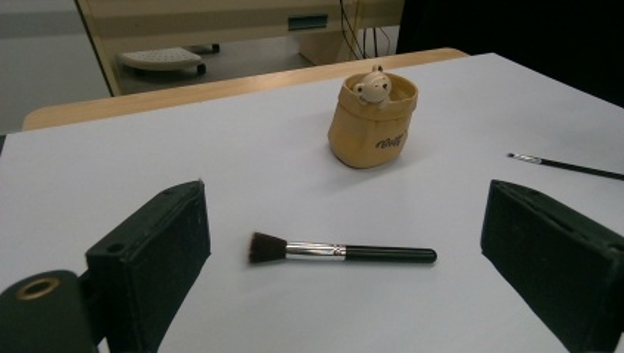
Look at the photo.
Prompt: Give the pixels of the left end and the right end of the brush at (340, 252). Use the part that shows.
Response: (249, 247) and (436, 257)

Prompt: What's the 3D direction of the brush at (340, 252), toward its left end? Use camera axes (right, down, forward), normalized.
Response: x=-1.00, y=-0.06, z=-0.04

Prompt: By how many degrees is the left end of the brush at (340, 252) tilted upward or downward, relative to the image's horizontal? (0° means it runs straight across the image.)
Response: upward by 3 degrees

